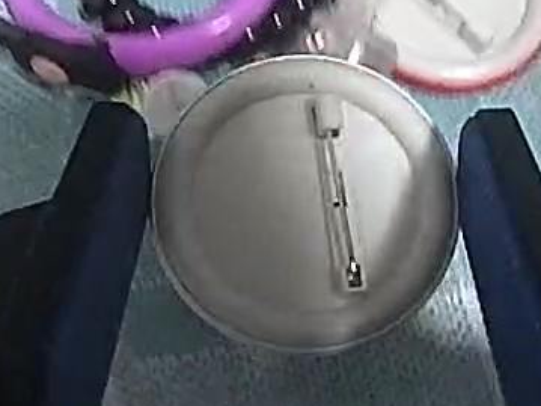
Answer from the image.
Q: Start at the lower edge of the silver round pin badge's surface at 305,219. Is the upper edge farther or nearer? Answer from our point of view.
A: Farther
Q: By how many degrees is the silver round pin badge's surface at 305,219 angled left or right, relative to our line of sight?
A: Left by 3 degrees
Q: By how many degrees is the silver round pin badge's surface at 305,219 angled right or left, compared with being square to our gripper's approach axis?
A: Left by 6 degrees
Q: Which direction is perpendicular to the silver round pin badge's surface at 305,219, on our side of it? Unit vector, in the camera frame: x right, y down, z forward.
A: x=-0.08, y=-0.19, z=-0.98
